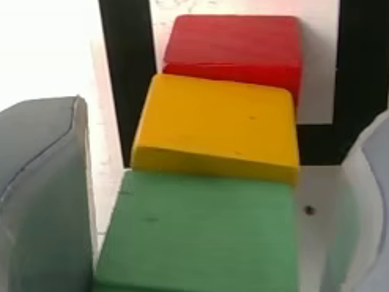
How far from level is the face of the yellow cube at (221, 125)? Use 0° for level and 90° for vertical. 89°
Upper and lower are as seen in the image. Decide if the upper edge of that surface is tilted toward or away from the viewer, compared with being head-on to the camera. away
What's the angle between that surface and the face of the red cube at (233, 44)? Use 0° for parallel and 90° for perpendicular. 3°
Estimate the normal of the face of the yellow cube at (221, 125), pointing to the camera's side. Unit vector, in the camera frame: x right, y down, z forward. x=0.08, y=-0.84, z=-0.54
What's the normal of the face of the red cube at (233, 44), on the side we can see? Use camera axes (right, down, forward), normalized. x=0.02, y=-0.85, z=-0.53
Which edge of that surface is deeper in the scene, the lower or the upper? upper
